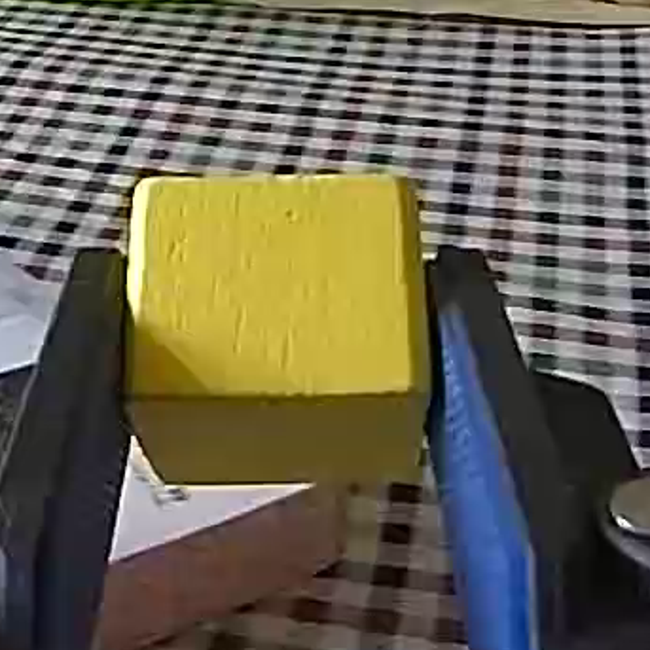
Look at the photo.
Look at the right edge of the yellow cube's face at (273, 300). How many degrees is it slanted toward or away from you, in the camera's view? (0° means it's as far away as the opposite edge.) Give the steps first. Normal (right, down, forward): (0.01, -0.39, -0.92)
Result: 2° toward me.
